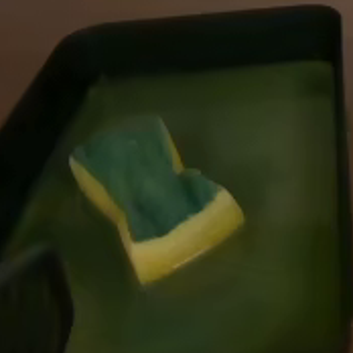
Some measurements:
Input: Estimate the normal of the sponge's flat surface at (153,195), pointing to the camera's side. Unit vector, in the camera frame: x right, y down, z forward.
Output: (-0.27, -0.67, -0.70)
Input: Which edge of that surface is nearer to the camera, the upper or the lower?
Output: Lower
